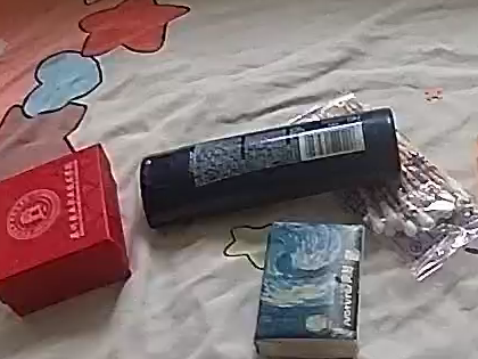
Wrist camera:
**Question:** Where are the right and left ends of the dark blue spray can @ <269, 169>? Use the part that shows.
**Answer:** <399, 145> and <141, 196>

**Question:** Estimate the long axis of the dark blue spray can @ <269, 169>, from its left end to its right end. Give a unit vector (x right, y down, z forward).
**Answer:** x=0.96, y=-0.19, z=-0.20

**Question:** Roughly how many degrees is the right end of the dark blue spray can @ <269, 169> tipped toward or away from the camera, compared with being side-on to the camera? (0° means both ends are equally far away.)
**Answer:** Toward by 9°.

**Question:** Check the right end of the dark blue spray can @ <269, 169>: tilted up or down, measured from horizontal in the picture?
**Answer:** Up.

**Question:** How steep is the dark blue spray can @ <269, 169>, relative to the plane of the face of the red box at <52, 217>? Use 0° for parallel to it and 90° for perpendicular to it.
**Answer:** 4°.

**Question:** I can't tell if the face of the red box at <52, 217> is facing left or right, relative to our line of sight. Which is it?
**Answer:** Left.

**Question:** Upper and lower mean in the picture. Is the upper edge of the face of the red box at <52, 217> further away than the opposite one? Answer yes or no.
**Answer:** Yes.

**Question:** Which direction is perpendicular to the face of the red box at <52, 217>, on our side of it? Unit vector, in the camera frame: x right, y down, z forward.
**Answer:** x=-0.20, y=-0.63, z=-0.75

